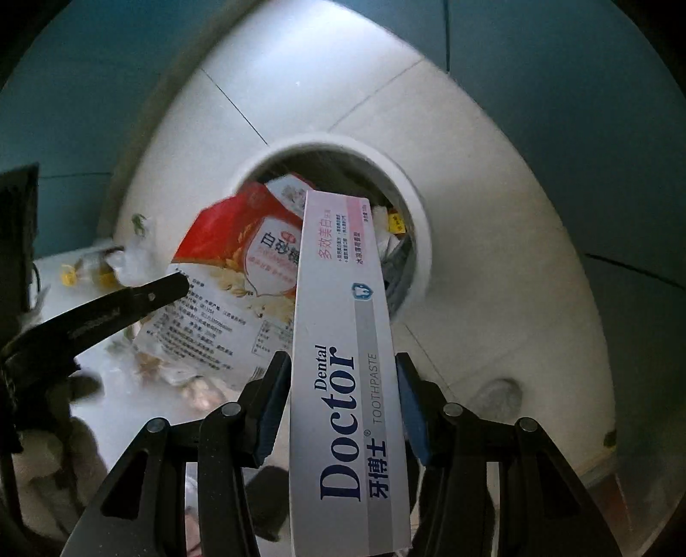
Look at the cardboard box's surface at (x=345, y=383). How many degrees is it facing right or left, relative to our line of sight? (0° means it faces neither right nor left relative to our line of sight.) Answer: right by 9°
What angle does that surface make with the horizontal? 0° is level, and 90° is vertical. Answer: 62°
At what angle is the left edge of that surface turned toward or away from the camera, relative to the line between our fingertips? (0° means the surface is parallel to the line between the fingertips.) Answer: toward by 8°
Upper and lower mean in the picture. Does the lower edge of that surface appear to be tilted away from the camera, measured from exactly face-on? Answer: nope
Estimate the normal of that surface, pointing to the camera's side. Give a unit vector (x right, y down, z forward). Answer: [0.14, -0.68, -0.72]
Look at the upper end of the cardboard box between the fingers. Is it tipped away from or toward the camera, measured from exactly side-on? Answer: away
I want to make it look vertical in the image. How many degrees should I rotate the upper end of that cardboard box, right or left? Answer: turn it right by 5°
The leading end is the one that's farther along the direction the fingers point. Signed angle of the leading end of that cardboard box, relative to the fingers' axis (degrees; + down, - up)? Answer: -34
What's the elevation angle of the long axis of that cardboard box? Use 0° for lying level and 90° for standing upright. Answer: 49°
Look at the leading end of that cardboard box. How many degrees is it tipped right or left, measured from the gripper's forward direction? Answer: left by 5°
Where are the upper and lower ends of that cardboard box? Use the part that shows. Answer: (x=330, y=188) and (x=359, y=556)
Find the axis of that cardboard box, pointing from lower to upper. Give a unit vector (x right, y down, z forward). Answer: [-0.07, -0.73, 0.68]
